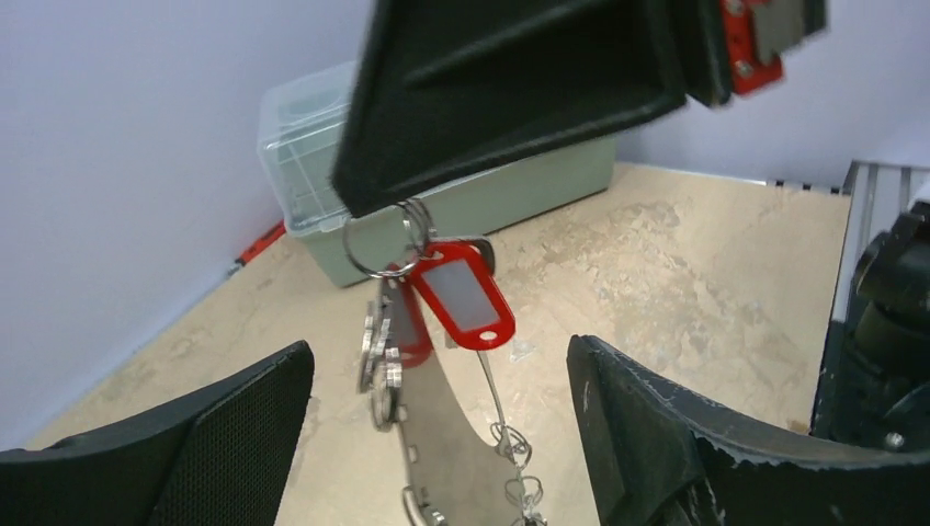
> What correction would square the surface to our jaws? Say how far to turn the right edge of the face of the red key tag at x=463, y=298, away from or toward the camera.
Turn it toward the camera by 5°
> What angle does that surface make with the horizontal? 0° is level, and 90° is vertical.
74°
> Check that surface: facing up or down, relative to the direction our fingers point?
Up
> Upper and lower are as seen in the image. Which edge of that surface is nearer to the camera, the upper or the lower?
Upper
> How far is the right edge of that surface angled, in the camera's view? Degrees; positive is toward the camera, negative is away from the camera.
-5
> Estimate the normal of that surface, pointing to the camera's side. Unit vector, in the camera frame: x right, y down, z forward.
(0.08, 0.40, -0.91)
